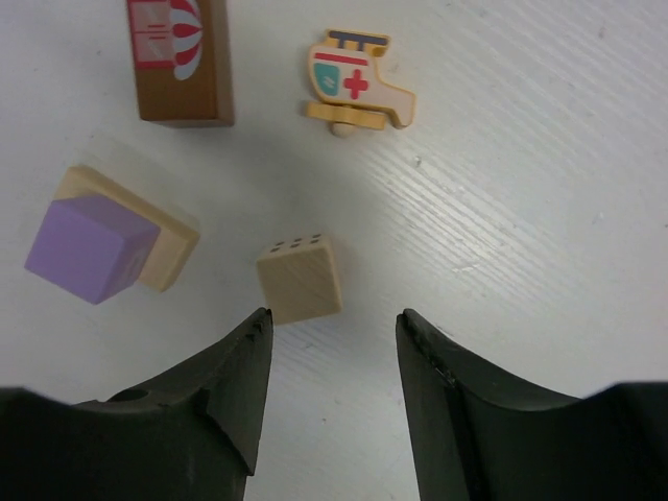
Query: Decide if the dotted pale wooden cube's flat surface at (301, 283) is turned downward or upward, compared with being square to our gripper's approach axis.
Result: upward
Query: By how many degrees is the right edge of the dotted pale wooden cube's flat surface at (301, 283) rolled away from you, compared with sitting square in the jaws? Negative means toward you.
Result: -1
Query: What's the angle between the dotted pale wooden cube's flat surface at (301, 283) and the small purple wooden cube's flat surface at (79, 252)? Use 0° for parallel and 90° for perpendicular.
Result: 2°
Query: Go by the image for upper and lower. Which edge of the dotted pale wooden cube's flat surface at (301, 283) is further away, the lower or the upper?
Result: the lower edge
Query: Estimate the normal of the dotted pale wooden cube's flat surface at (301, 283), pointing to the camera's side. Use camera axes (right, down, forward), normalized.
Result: [-0.02, 0.19, -0.98]
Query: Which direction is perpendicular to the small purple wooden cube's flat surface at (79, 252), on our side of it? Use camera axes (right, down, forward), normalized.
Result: [0.02, 0.19, -0.98]
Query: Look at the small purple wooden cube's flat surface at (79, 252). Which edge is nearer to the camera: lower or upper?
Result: the upper edge
